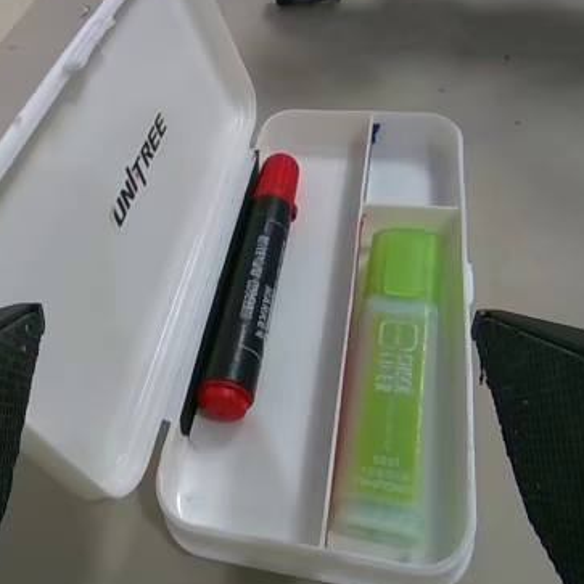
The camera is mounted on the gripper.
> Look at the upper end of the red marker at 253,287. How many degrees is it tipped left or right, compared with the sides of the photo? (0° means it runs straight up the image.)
right by 14 degrees
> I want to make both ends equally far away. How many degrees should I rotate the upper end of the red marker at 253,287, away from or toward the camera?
turn it toward the camera by 43 degrees
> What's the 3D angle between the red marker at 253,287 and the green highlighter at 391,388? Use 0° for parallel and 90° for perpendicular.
4 degrees
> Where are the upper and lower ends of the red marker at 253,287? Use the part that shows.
286,153 and 220,419
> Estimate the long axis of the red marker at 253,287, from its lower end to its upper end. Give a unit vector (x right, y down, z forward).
x=0.14, y=-0.74, z=0.66
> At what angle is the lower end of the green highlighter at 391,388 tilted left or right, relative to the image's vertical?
left by 6 degrees
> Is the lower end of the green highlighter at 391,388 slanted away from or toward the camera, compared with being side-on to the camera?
toward the camera
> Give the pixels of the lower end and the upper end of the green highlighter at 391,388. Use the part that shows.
373,555 and 407,229
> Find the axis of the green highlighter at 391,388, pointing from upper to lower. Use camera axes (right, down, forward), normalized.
x=-0.18, y=0.78, z=-0.61
